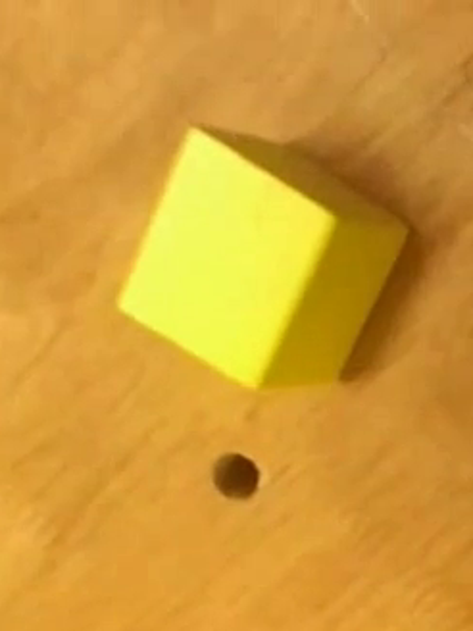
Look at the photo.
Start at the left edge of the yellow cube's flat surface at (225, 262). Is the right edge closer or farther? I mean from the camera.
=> closer
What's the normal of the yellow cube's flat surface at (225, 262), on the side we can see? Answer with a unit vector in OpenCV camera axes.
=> x=-0.42, y=0.09, z=-0.90
